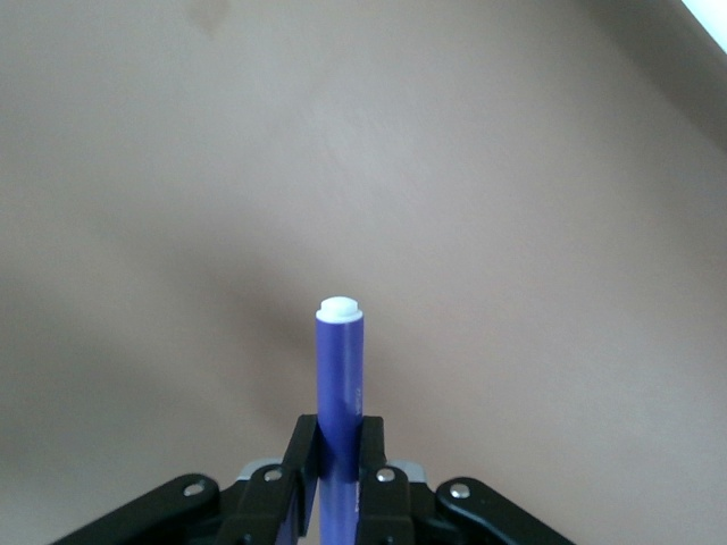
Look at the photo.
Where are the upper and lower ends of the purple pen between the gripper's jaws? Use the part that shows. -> (339, 296) and (339, 544)
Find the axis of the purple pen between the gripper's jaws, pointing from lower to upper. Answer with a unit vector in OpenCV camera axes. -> [0.01, -0.99, -0.16]
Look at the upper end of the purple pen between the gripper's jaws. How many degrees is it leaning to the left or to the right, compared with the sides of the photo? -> 0°
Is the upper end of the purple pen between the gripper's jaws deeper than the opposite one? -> No
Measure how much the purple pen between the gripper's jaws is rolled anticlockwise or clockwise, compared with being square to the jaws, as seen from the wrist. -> 2° clockwise
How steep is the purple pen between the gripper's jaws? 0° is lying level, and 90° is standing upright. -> 1°
